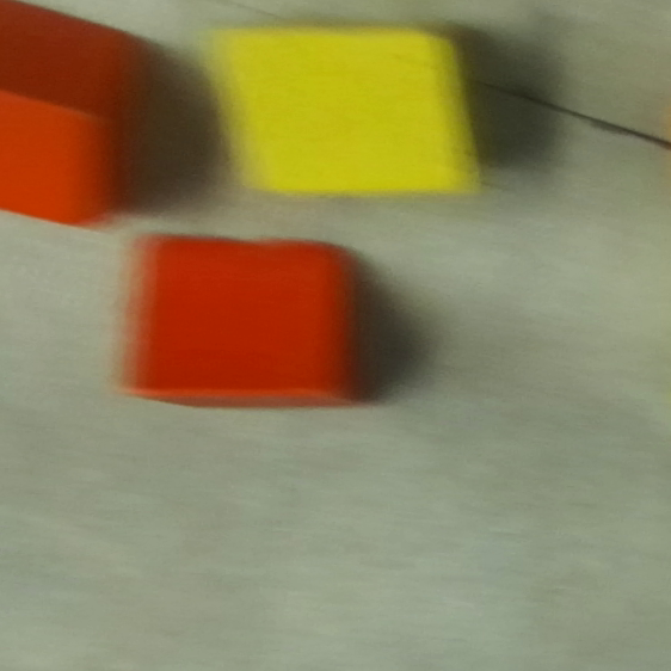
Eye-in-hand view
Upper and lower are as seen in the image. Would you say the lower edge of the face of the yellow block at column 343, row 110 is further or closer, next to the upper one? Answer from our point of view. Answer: further
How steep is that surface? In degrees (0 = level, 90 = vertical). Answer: 1°
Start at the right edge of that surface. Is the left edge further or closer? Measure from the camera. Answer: further
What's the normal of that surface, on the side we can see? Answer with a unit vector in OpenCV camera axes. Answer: (-0.16, 0.42, -0.89)
